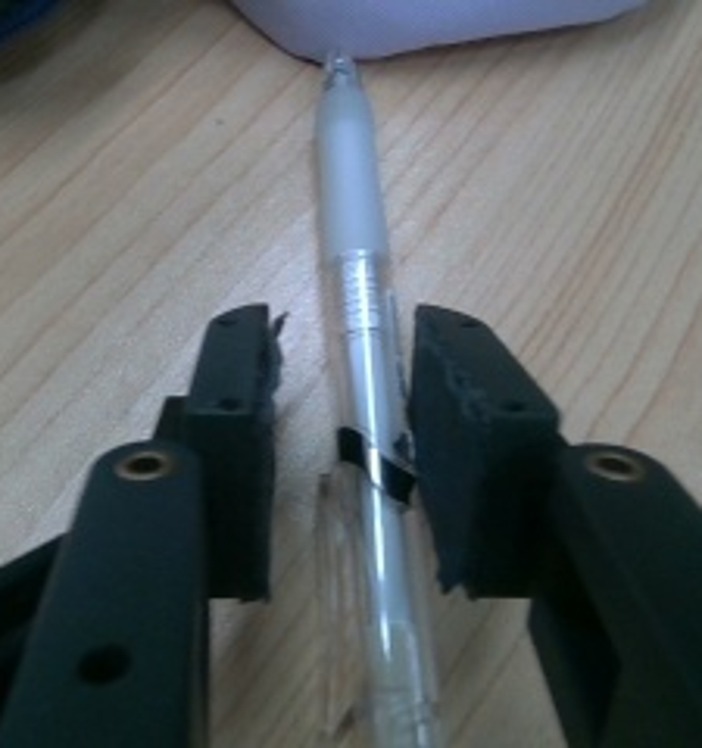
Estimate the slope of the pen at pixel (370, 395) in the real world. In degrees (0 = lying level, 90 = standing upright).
1°.
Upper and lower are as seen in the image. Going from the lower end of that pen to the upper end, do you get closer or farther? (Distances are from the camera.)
Farther.
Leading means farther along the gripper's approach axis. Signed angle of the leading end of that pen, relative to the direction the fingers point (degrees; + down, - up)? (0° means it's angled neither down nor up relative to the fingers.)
-47
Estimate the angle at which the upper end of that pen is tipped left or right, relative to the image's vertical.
6° left.
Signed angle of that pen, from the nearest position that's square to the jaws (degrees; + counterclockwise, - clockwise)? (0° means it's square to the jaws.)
4
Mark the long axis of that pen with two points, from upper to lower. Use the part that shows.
(334, 57) and (407, 747)
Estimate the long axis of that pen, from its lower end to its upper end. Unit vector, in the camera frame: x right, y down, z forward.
x=-0.08, y=-0.90, z=0.43
